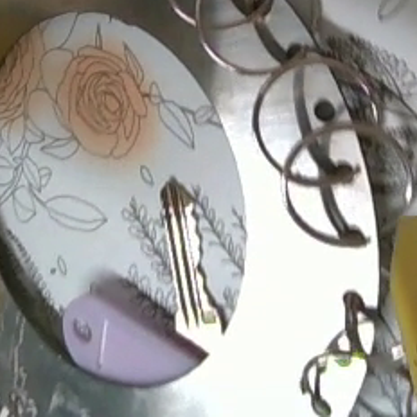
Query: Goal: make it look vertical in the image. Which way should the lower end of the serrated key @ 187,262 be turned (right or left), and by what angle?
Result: Turn it left by 9°
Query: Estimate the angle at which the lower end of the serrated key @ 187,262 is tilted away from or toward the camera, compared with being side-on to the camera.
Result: Away from the camera by 18°
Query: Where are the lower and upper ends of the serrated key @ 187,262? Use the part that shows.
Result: 201,352 and 173,178
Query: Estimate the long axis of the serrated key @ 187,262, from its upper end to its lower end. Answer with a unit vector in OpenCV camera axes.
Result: (0.16, 0.96, 0.25)
